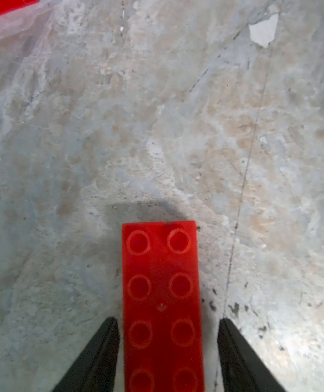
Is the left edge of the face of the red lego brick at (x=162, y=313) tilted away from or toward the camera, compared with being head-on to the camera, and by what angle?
Away from the camera by 1 degree.
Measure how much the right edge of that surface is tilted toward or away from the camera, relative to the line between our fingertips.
Away from the camera by 1 degree.
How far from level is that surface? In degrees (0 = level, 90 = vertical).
3 degrees.
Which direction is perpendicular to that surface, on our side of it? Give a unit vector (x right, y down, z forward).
(-0.02, -0.17, -0.98)
